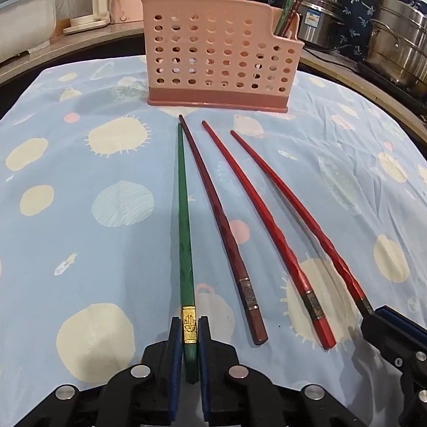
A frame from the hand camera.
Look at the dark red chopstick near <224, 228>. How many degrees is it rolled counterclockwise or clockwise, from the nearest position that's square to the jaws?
Counterclockwise by 17°
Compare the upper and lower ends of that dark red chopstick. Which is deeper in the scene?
Upper
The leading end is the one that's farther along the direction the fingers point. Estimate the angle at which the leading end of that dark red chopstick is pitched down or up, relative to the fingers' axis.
Up by 46°
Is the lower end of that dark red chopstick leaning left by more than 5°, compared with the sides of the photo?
No
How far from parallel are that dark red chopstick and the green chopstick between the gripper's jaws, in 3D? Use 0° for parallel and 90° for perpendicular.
11°
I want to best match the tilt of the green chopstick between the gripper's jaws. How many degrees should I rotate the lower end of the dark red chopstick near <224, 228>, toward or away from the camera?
Turn it toward the camera by 7°
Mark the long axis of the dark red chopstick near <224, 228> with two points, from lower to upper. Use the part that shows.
<262, 344> and <180, 115>
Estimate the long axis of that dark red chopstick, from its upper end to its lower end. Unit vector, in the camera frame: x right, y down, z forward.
x=0.26, y=0.76, z=-0.60
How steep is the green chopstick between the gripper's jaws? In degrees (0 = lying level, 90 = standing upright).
4°
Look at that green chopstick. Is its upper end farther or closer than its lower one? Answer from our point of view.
Farther
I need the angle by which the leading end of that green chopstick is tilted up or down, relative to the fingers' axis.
Up by 41°
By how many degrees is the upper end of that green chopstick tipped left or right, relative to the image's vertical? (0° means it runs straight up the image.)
Left by 3°
